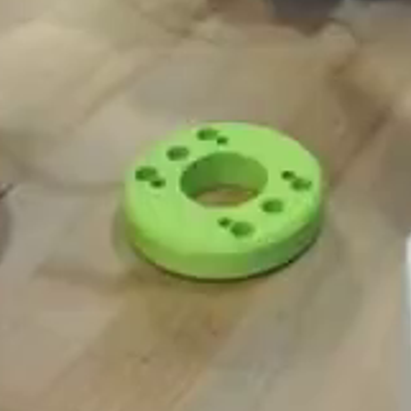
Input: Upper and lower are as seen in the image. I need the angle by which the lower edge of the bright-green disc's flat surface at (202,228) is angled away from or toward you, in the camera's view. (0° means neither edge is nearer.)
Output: toward me by 47°
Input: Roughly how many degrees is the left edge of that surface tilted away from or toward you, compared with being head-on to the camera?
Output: away from me by 6°
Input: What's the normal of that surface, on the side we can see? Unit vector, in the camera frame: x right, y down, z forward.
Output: (-0.07, -0.74, -0.66)
